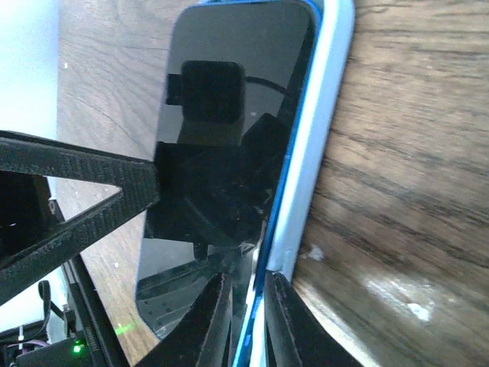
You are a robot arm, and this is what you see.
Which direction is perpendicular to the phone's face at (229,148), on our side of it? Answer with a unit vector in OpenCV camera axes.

[-0.65, 0.03, -0.76]

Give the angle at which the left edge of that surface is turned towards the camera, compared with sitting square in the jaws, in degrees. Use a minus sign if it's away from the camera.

-40

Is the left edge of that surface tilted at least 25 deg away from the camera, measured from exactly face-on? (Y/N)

Y

